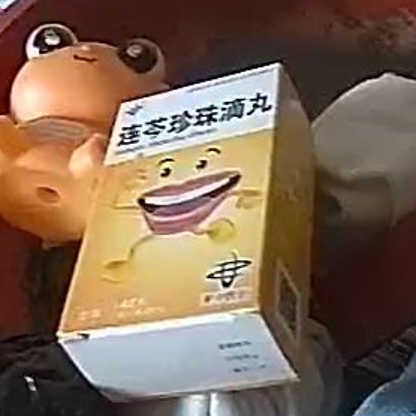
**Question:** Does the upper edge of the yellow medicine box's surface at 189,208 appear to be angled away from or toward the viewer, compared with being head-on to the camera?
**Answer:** Away

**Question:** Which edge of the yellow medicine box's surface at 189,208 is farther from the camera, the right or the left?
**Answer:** Left

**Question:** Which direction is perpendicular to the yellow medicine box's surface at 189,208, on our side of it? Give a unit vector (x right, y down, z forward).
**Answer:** x=-0.38, y=-0.65, z=-0.65

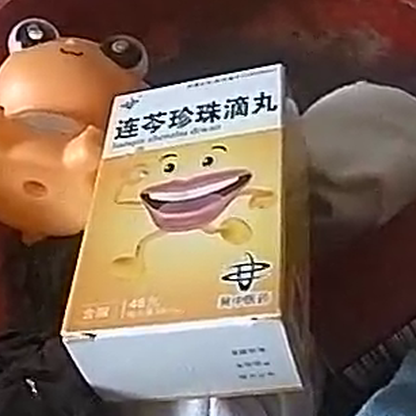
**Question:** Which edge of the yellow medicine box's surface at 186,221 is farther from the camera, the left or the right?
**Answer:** Left

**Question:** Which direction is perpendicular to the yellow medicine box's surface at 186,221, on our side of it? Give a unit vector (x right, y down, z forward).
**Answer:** x=-0.29, y=-0.66, z=-0.69

